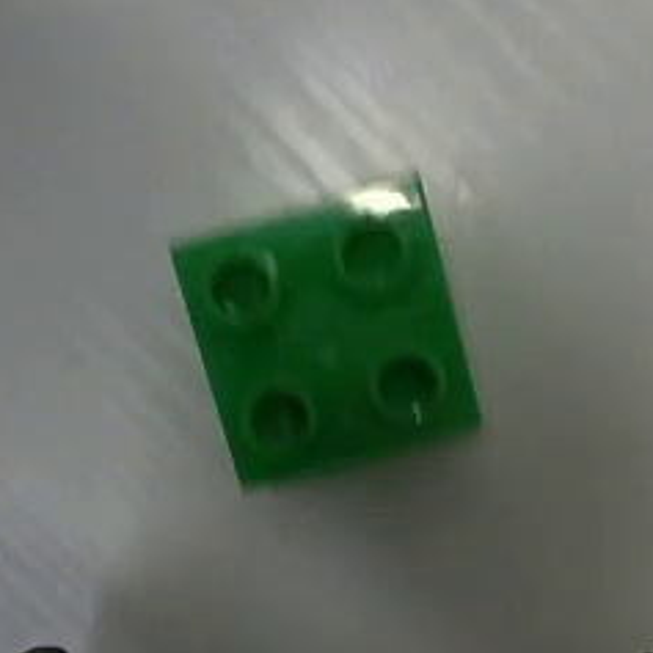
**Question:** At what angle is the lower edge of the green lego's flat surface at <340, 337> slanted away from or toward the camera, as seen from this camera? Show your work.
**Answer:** Normal (right, down, forward): x=-0.10, y=-0.03, z=-0.99
Result: toward by 1 degree

